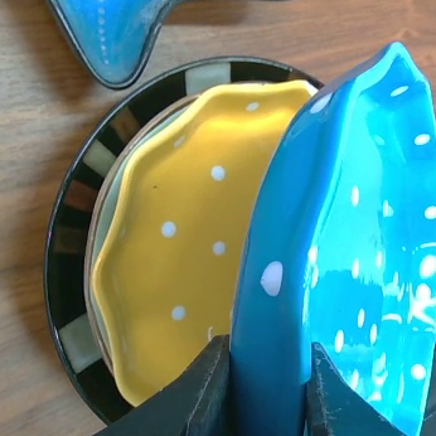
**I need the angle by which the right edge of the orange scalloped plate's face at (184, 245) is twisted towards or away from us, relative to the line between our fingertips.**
Away by 38°.

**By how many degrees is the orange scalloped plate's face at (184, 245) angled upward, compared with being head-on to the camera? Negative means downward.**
-6

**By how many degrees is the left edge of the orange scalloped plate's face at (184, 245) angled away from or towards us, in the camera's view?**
Towards by 26°.

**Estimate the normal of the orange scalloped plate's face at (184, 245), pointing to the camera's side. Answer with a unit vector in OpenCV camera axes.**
[0.49, 0.05, -0.87]

